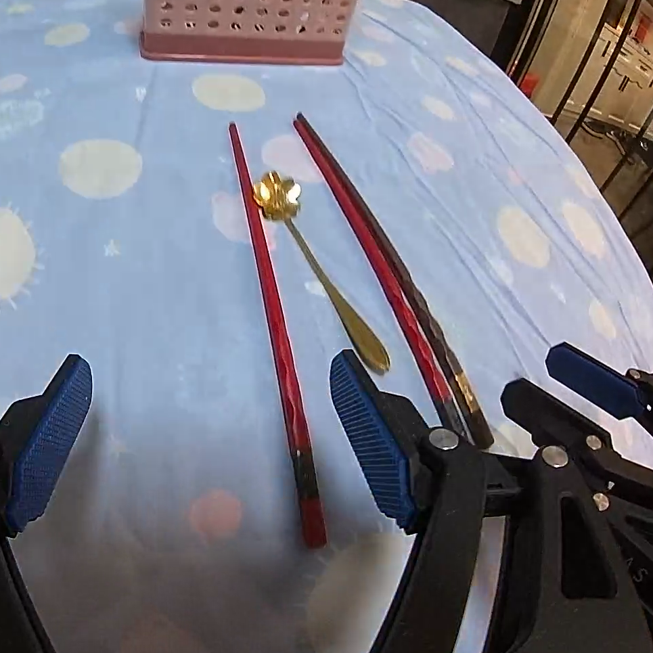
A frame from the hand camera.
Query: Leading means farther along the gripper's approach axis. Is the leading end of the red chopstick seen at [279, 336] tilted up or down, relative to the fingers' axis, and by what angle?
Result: Up by 37°
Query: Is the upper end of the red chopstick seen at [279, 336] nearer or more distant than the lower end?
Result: More distant
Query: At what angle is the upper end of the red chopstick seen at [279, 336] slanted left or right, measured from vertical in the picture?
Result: Left by 12°
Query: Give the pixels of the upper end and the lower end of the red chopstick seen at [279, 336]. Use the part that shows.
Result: [230, 122] and [317, 548]
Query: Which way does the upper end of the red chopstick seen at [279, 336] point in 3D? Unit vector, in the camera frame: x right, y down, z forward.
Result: [-0.25, -0.89, 0.38]
